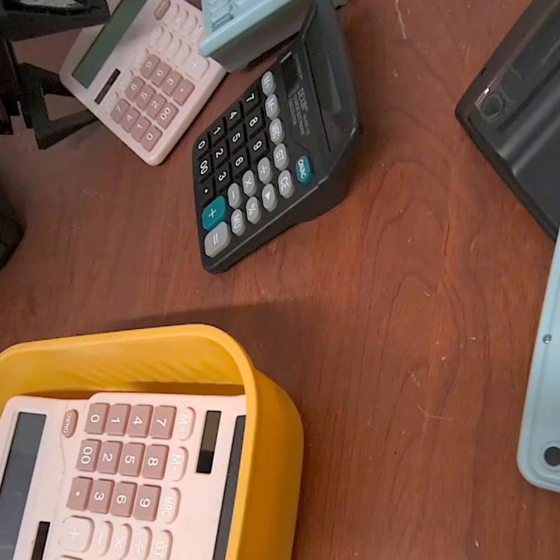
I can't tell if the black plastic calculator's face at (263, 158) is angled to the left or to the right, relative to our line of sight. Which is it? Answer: to the left
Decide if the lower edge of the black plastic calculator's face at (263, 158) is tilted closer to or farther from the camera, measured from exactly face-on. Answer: closer to the camera
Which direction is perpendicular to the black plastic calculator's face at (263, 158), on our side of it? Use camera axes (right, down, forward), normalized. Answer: x=-0.67, y=-0.39, z=-0.64
